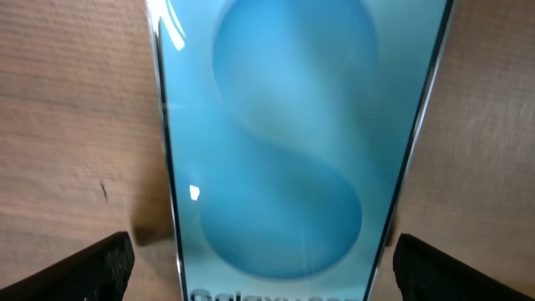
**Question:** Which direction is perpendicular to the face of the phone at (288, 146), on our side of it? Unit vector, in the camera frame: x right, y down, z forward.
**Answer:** x=0.00, y=0.38, z=-0.93

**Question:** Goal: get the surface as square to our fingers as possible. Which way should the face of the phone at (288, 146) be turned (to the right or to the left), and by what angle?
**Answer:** 0°

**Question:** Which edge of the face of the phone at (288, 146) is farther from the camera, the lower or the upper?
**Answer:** Lower

